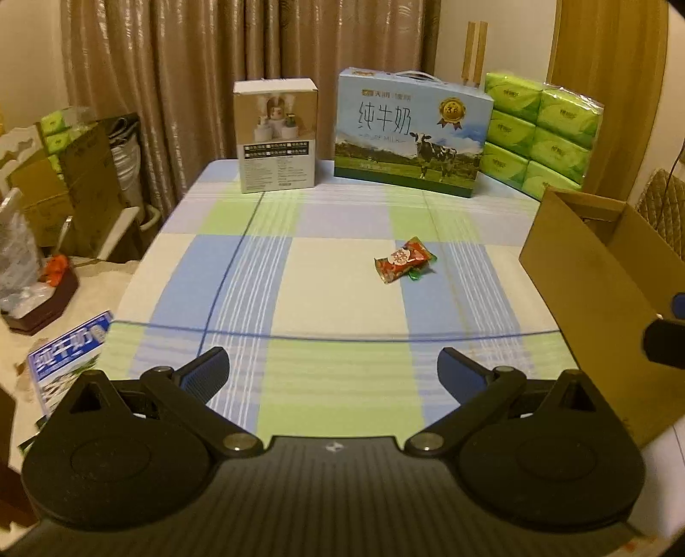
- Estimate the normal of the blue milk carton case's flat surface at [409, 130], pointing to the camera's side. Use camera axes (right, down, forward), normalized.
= (-0.17, 0.65, -0.74)
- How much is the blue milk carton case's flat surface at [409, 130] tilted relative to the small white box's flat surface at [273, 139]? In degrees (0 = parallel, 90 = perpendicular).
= 23°
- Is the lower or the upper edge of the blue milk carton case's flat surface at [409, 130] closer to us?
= The upper edge
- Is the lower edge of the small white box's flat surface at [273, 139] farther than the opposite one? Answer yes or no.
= Yes
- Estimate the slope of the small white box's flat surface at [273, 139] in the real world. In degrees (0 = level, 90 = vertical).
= 89°
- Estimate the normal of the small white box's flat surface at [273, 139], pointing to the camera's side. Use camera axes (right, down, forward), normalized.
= (0.23, 0.67, -0.71)
